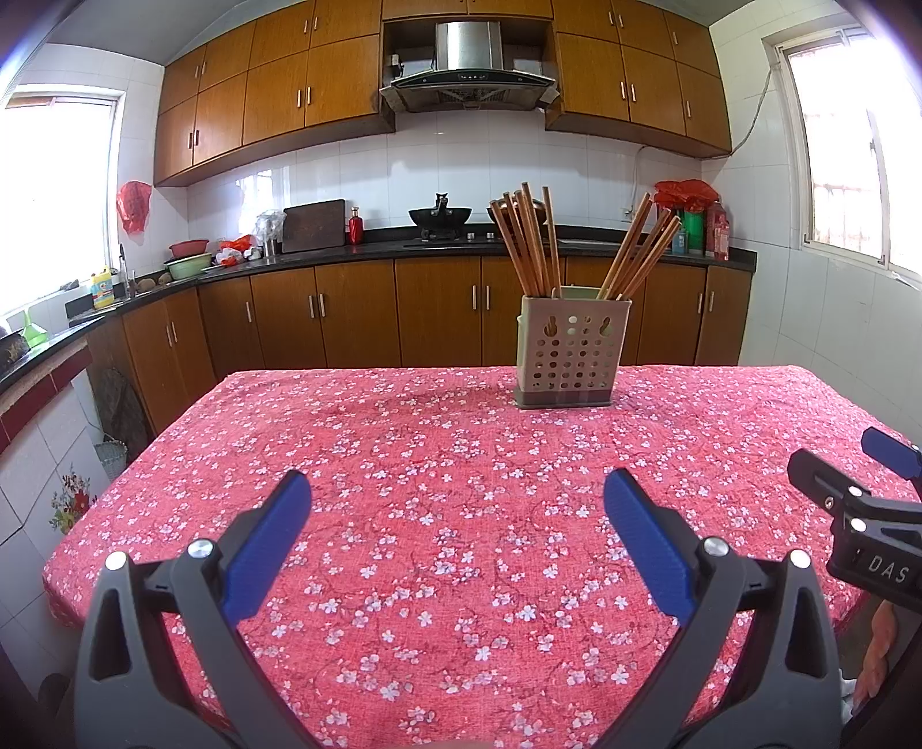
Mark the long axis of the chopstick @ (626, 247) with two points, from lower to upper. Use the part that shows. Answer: (599, 300) and (650, 194)
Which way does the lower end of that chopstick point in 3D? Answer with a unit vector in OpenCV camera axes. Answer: [-0.19, 0.65, 0.74]
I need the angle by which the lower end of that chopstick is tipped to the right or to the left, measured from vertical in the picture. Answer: 26° left
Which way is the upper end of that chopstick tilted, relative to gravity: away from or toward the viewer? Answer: toward
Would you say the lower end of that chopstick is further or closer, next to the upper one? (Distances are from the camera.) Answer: further
